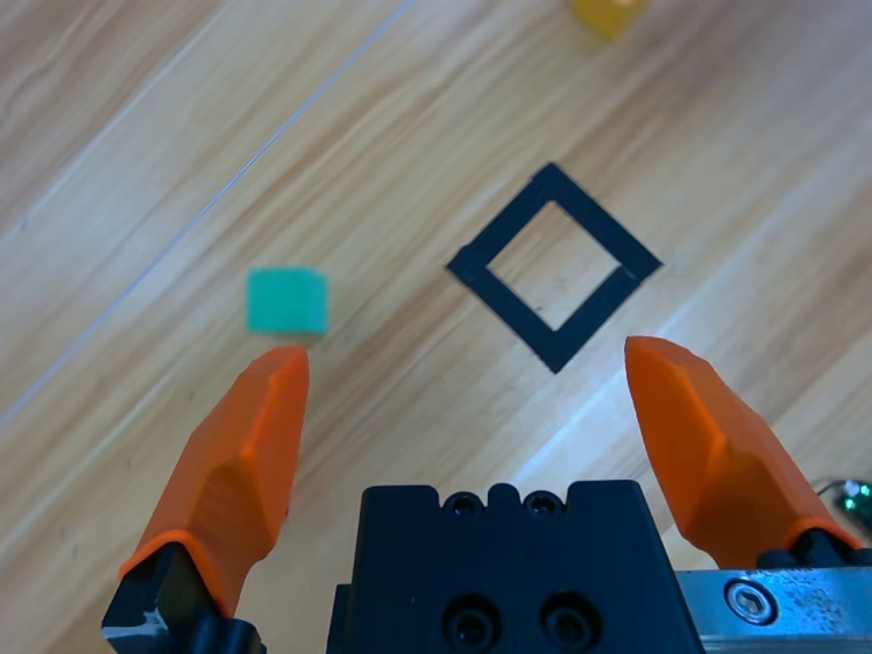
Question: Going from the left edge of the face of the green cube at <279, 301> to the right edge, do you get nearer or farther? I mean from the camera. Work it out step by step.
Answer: Normal (right, down, forward): (-0.08, -0.08, -0.99)
Result: nearer

